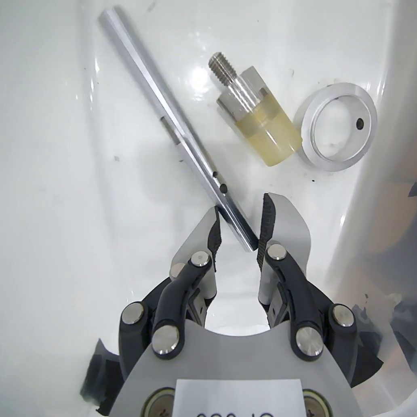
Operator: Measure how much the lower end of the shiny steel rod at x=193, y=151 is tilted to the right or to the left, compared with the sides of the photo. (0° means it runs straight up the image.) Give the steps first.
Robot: Ends: lower x=253, y=250; upper x=106, y=9
Result: 31° to the right
